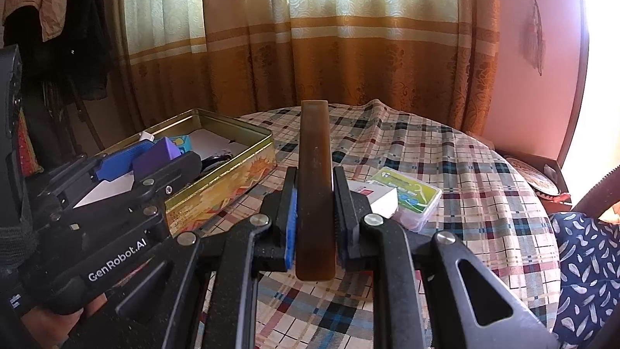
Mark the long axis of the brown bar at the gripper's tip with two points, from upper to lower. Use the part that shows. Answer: x=314, y=100 and x=316, y=280
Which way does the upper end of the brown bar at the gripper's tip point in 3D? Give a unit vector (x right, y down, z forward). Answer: (0.00, -0.90, 0.44)
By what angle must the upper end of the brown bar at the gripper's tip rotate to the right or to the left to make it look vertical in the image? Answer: Turn it right by 1°
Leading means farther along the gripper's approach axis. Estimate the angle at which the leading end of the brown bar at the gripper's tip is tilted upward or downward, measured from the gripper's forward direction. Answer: Up by 34°
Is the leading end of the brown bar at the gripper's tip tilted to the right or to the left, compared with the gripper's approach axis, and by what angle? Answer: Left by 1°
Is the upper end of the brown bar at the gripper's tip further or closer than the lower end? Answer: Further
